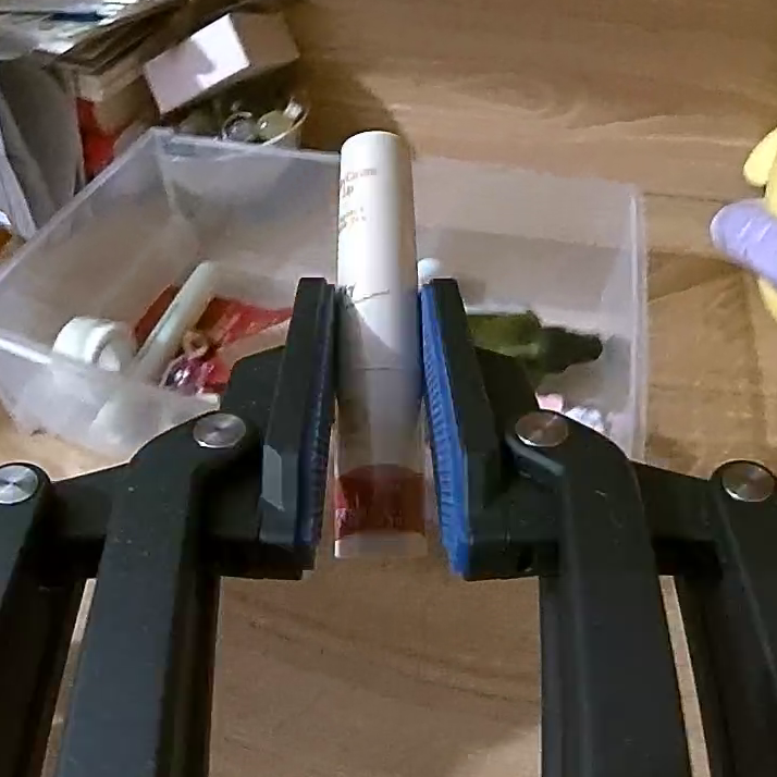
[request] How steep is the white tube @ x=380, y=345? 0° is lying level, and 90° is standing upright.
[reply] 22°
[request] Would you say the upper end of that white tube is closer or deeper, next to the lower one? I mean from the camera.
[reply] Deeper
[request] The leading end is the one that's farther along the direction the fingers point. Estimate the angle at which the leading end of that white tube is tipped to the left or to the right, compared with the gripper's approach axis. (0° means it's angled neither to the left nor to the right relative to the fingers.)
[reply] 0°
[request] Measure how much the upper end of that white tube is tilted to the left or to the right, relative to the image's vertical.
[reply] 1° left
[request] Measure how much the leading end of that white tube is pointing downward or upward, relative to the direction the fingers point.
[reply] 37° up
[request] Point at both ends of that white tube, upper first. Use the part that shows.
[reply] x=378, y=132 and x=382, y=556
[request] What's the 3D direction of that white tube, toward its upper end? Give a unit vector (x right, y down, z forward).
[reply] x=-0.01, y=-0.96, z=0.29
